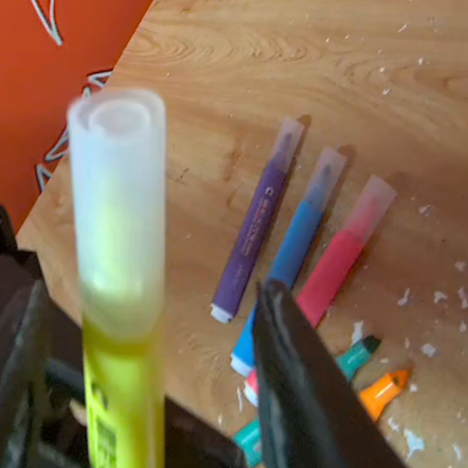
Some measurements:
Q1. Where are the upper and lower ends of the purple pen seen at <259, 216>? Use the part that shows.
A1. <296, 121> and <218, 320>

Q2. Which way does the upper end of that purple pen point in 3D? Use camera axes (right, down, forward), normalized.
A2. [0.43, -0.89, 0.16]

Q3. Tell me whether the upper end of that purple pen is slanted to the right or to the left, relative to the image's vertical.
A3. Right.

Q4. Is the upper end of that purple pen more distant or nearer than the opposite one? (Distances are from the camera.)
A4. More distant.

